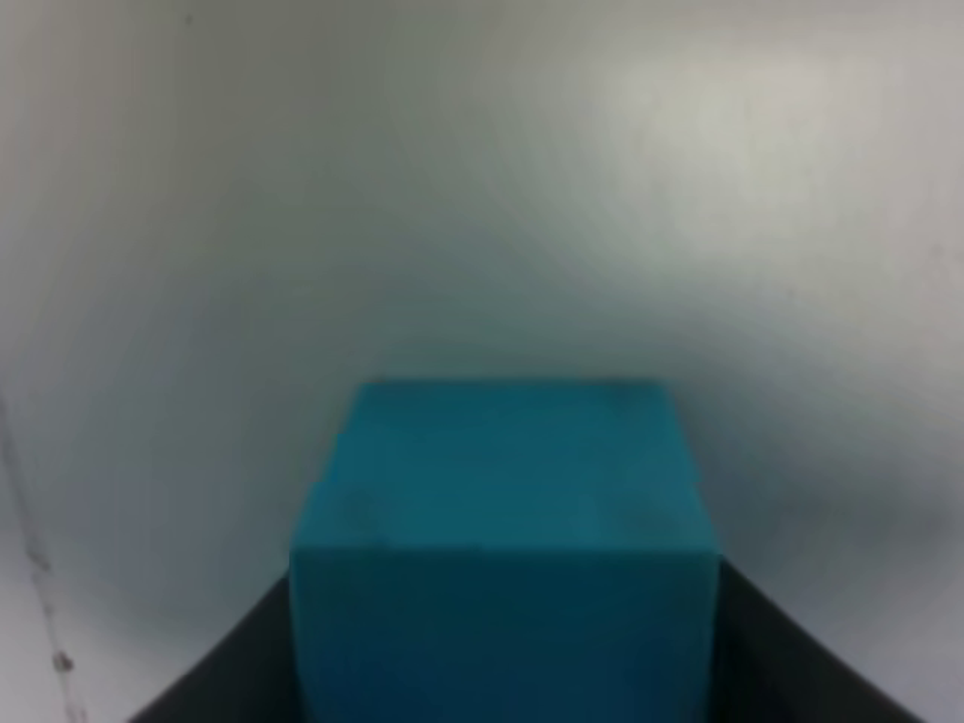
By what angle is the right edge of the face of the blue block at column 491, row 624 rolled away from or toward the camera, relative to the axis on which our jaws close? Toward the camera by 1°
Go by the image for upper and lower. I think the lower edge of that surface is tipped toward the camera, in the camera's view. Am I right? Nope
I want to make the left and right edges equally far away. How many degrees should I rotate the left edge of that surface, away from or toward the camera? Turn it toward the camera by 1°
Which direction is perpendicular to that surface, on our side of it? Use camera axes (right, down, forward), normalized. x=-0.03, y=0.21, z=-0.98
